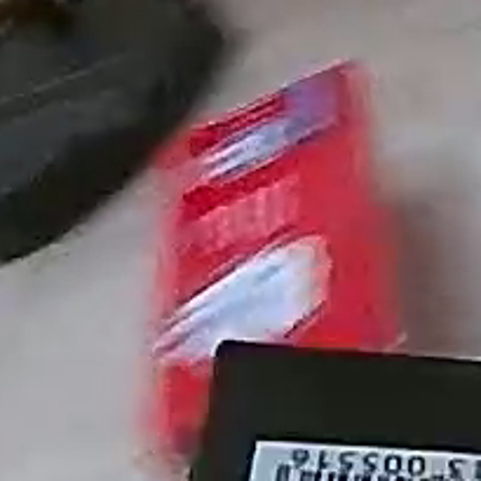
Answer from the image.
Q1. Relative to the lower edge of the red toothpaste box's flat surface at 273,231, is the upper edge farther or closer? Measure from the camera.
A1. farther

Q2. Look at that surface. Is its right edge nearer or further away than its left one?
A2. nearer

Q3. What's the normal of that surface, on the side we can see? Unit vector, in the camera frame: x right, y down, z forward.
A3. x=-0.43, y=-0.74, z=-0.52

